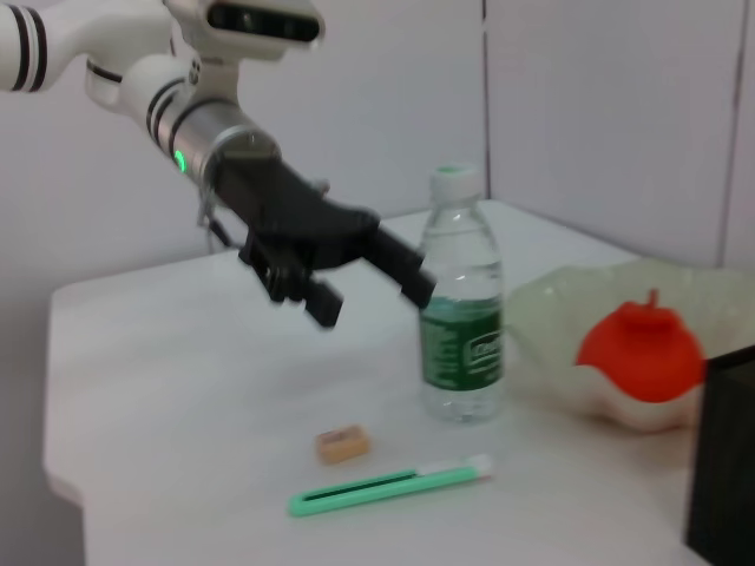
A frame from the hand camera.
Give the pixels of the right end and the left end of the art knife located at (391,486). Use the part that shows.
(492,466) and (288,508)
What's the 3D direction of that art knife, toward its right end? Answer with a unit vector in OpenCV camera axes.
(0.98, -0.16, 0.12)
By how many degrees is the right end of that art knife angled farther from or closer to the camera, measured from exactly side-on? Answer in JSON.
{"direction": "farther", "degrees": 5}
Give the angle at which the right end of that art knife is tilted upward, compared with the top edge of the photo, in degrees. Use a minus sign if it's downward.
11
